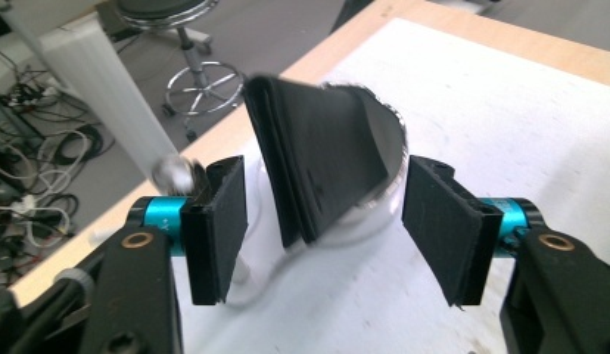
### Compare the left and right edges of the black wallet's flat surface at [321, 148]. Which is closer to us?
left

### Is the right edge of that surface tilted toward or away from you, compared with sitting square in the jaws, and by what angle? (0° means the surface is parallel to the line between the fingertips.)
away by 60°

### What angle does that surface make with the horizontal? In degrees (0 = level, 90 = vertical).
66°

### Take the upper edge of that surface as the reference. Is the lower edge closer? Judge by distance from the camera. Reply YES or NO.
YES

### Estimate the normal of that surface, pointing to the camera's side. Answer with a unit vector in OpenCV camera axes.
(0.88, -0.22, -0.43)

